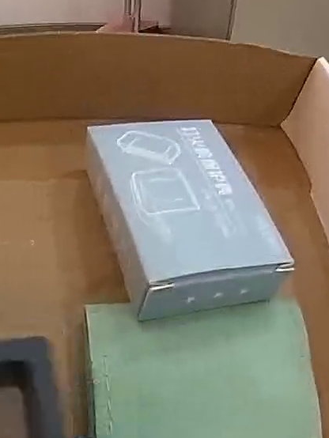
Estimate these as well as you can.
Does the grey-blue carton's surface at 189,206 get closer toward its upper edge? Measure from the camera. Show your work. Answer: Normal (right, down, forward): [0.19, -0.65, -0.74]
Result: no
